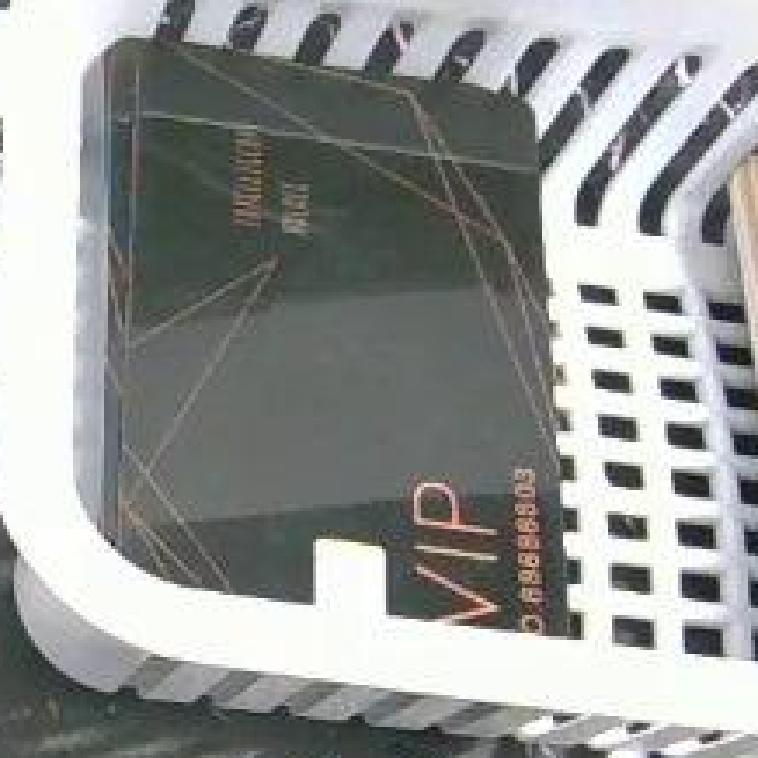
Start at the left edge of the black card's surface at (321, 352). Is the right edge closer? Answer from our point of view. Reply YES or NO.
NO

